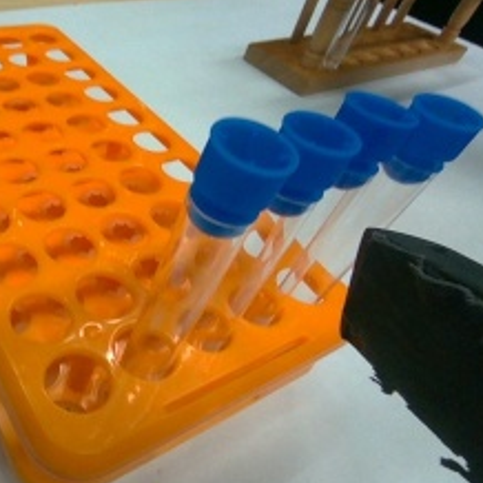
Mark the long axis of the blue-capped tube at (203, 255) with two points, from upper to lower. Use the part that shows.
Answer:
(261, 125) and (146, 381)
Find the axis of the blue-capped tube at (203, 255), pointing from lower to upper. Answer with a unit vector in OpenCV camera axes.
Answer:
x=0.30, y=-0.59, z=-0.75
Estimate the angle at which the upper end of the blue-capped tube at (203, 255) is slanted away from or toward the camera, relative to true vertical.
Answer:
toward by 10 degrees
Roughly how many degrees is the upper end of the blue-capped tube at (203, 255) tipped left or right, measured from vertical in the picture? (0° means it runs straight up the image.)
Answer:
right by 24 degrees
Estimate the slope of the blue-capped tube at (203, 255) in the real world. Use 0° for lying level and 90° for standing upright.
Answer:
80 degrees
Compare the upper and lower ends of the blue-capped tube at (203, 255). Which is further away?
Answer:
lower
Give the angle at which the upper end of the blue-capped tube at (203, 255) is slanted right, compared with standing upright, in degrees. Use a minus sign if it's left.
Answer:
-1
